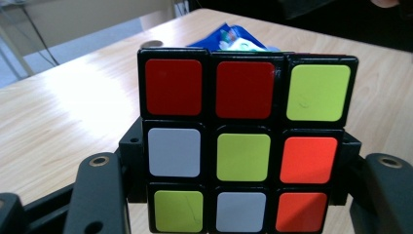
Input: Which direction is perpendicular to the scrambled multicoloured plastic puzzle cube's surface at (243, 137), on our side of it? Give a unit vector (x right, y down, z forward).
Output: x=-0.03, y=0.26, z=-0.96
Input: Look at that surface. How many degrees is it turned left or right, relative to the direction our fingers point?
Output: 2 degrees left
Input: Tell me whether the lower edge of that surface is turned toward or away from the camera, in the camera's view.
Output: away from the camera
